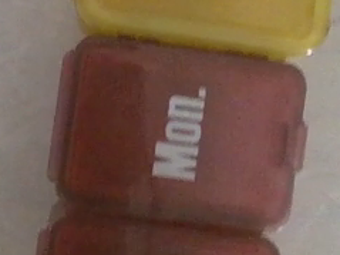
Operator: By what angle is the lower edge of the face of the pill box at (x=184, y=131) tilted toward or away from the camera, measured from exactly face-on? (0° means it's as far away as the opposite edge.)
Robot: 3 degrees away from the camera
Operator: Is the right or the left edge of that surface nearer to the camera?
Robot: the left edge
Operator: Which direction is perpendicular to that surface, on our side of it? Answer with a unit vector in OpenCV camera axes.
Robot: x=0.19, y=0.05, z=-0.98
